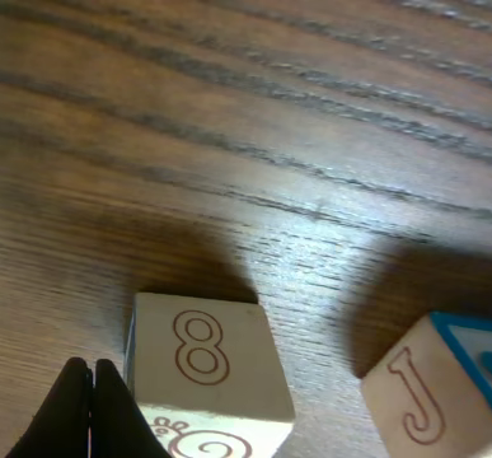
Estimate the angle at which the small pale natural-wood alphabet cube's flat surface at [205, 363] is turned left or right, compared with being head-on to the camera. right by 17 degrees
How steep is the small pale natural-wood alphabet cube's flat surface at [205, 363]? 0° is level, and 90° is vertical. 83 degrees
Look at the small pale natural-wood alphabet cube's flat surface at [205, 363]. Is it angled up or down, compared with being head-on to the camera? up
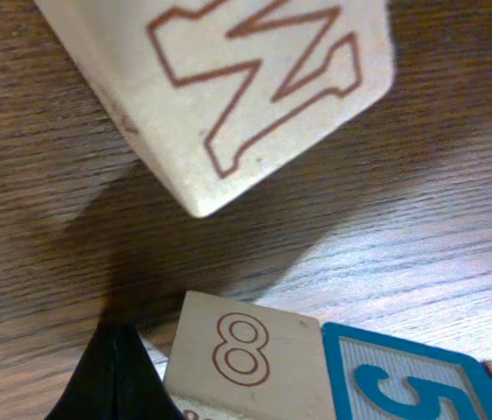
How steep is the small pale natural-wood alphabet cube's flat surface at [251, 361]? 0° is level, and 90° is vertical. 87 degrees
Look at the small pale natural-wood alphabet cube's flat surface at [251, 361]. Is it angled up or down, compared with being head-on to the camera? up
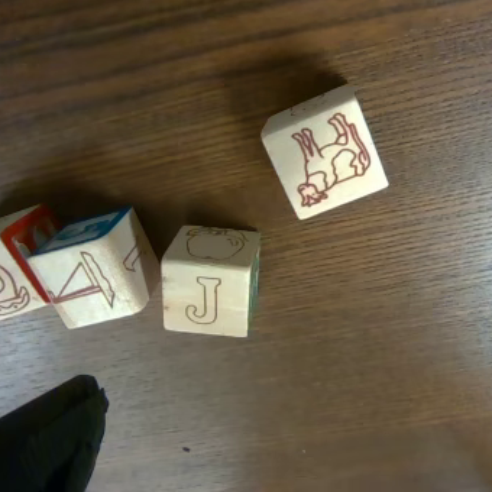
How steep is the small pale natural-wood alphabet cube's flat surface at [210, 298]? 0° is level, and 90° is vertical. 1 degree
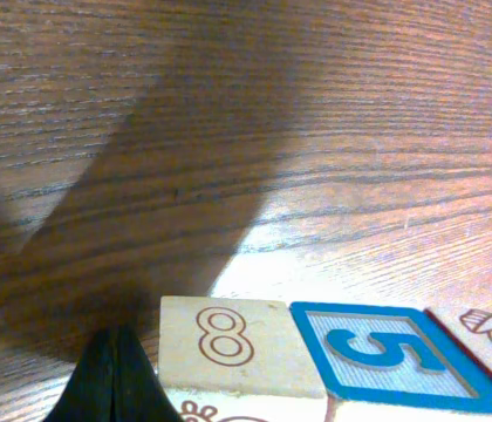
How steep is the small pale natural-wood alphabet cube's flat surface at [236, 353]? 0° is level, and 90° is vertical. 81 degrees
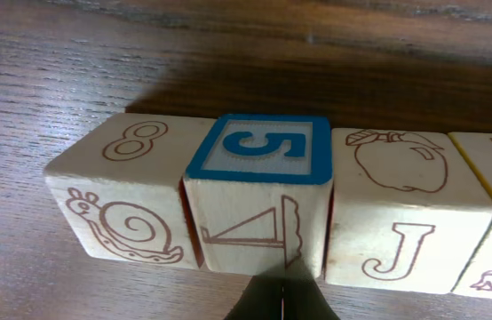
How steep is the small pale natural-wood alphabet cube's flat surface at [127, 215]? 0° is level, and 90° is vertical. 1 degree
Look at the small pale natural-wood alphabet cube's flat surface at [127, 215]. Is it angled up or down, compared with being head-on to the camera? down
